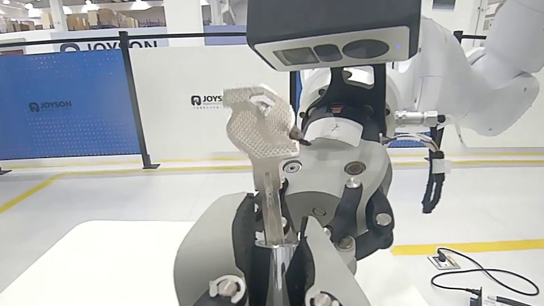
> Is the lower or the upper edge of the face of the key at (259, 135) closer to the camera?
lower
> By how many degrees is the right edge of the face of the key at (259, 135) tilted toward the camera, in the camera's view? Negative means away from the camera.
9
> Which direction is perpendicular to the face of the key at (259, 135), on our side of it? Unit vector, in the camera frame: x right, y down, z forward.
[-0.12, -0.17, -0.98]
